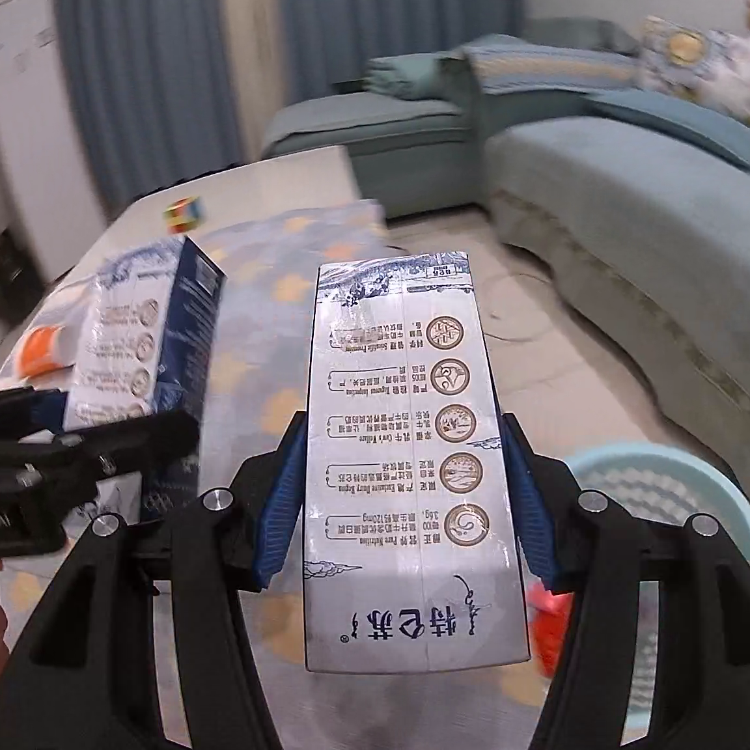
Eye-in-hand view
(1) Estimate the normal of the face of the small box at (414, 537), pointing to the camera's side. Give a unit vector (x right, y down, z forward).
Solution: (-0.14, -0.49, -0.86)
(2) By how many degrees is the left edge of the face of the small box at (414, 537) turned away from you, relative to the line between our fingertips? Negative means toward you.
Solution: 4
